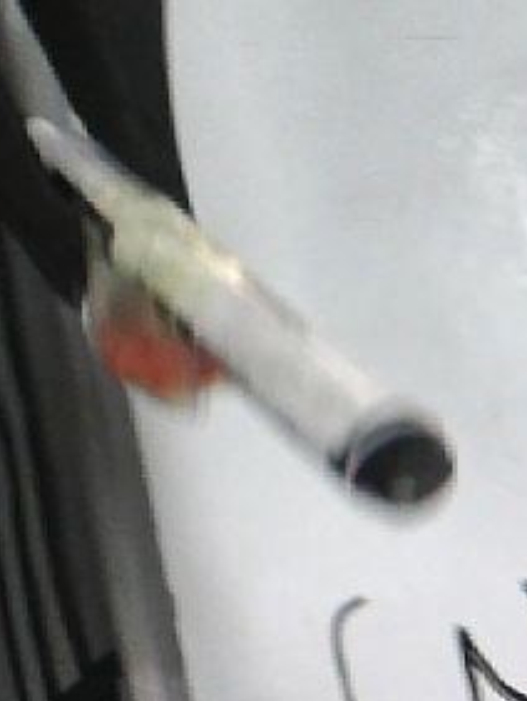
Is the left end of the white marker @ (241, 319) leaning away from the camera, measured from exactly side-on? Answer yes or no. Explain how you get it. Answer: Ends: left (30, 118); right (431, 500)
Axis, right to left (right, down, forward): x=-0.47, y=-0.44, z=0.76
Result: Yes.
